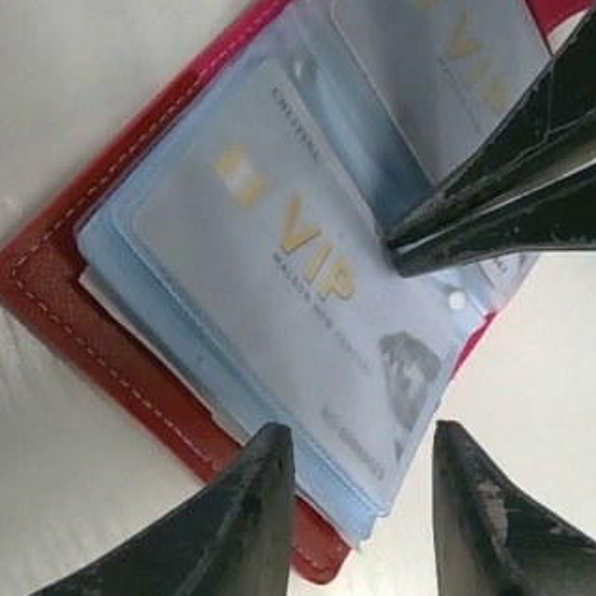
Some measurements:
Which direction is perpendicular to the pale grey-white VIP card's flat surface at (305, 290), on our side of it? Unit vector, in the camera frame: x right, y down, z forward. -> [0.65, -0.04, -0.76]
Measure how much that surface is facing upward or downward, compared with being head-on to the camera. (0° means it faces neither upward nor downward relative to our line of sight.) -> Upward by 4 degrees
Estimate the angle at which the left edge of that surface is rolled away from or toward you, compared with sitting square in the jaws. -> Toward me by 46 degrees
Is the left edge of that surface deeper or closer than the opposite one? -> Closer
